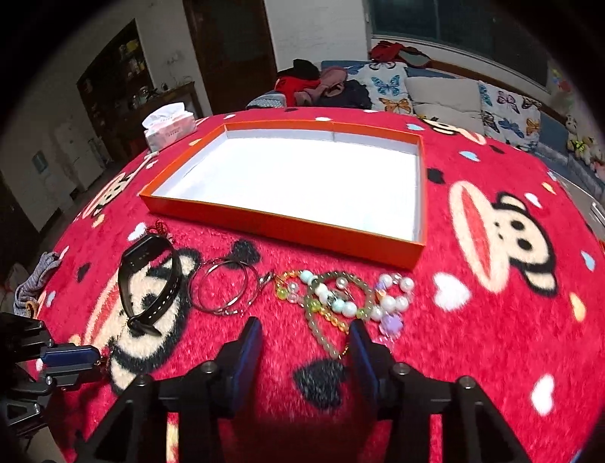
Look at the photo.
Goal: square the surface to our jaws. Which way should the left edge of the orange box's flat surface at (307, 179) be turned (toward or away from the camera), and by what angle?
Turn it toward the camera by 7 degrees.
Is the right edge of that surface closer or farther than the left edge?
Closer.
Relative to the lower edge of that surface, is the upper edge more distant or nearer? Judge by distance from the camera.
More distant.
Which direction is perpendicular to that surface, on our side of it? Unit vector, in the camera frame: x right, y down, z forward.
[-0.12, -0.68, -0.72]
